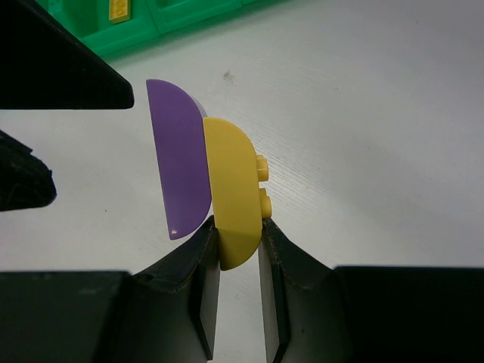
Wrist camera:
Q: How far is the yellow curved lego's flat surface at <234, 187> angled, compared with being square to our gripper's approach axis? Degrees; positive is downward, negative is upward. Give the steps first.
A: Normal (right, down, forward): [0.07, 0.16, -0.98]
Fingers: [0.00, -0.76, 0.65]
Result: -40
